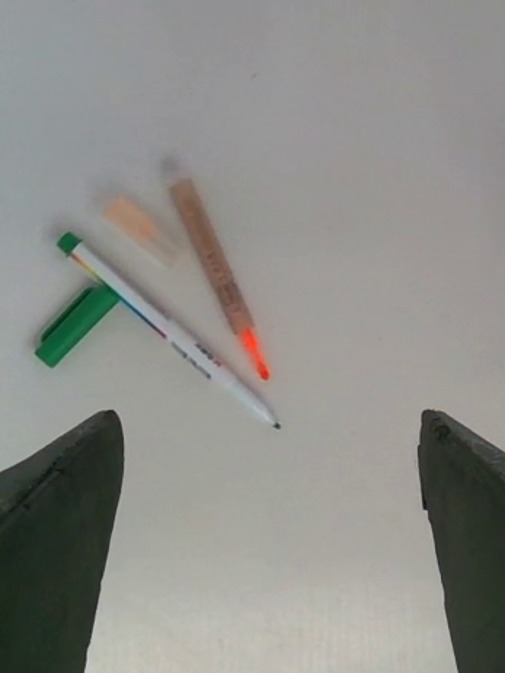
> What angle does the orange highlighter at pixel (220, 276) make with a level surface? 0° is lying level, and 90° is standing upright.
1°.
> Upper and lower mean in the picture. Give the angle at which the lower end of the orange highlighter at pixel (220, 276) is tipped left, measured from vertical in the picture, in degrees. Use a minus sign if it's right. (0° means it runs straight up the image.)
-24
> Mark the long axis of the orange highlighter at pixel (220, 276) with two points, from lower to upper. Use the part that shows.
(267, 380) and (172, 167)
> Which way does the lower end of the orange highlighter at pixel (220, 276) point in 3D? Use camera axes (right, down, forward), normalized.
x=0.41, y=0.91, z=0.02
